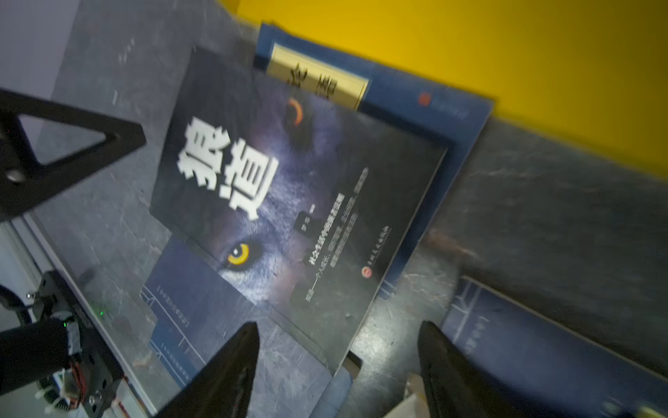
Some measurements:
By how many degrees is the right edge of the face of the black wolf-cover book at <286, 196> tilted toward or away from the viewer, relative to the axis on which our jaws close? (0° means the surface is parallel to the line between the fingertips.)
19 degrees toward.
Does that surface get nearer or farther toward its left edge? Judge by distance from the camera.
Farther.
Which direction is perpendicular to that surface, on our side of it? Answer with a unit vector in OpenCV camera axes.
x=-0.33, y=0.01, z=-0.94
